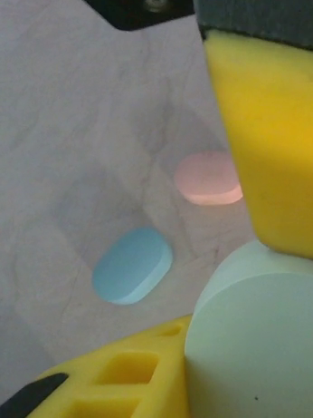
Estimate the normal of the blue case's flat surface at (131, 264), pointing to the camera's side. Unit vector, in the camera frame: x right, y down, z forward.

x=-0.38, y=-0.42, z=-0.83

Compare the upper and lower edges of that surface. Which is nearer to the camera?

The lower edge.

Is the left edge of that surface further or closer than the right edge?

Further.

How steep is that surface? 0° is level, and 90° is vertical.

2 degrees.

